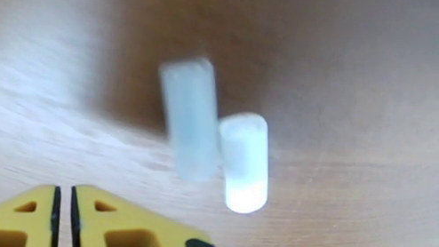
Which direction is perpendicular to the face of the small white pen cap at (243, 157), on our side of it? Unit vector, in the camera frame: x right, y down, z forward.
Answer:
x=0.13, y=0.49, z=-0.86
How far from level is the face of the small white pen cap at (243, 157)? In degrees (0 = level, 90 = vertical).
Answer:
2 deg
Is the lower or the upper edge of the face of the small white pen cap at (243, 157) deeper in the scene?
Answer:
The lower edge
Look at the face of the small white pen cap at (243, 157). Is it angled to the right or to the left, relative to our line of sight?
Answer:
To the right
